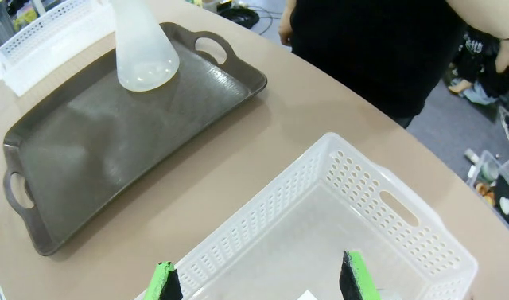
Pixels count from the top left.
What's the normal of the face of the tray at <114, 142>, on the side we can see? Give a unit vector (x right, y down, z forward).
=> (0.00, -0.57, -0.82)
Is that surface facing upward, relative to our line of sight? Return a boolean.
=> True
